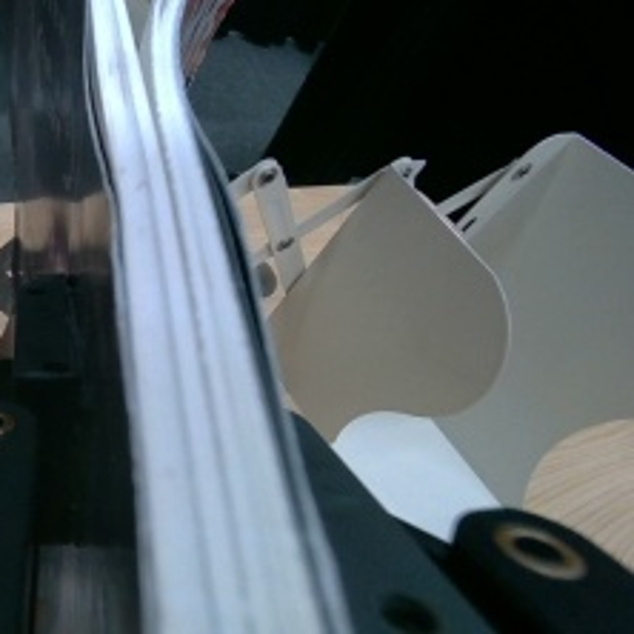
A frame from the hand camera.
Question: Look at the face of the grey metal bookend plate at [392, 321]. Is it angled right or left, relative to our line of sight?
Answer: left

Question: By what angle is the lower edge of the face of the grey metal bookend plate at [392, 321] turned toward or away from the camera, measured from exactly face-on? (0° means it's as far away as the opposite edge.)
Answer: away by 11 degrees

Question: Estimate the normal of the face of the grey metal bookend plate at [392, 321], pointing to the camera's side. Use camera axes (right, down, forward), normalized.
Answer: [-0.72, 0.15, -0.68]

